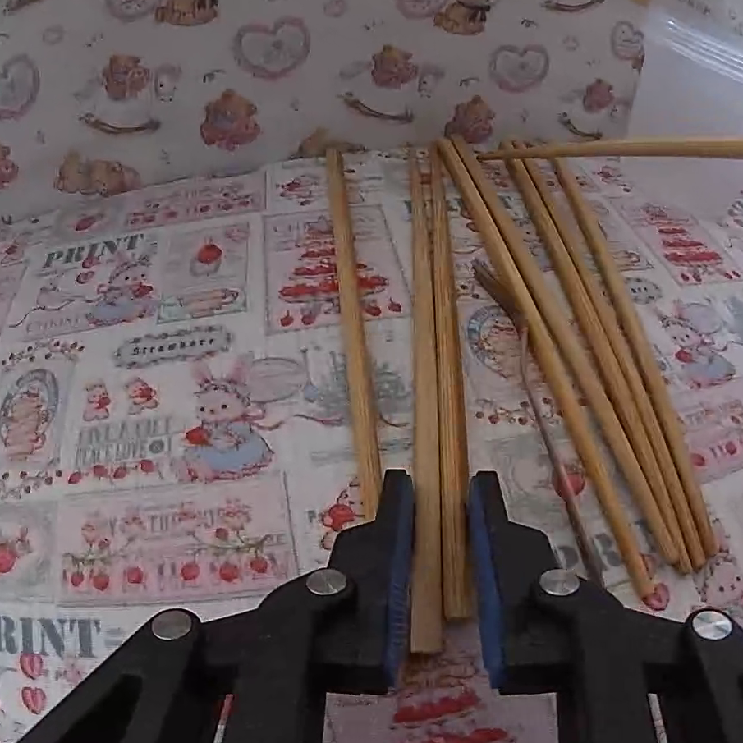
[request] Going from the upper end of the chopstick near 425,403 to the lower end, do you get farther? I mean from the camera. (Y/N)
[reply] N
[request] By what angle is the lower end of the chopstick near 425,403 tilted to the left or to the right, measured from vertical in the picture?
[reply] right by 1°
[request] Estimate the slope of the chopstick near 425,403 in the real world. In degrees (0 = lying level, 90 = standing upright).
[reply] 2°
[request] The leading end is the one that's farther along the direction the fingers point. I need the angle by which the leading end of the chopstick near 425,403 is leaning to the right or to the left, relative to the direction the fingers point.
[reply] left by 2°
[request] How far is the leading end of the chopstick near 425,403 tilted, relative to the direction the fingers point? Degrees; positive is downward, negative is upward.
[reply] -33
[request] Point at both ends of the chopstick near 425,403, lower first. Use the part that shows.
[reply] 432,653 and 419,152
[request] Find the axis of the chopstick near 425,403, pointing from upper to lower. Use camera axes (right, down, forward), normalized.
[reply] x=-0.05, y=0.77, z=-0.64
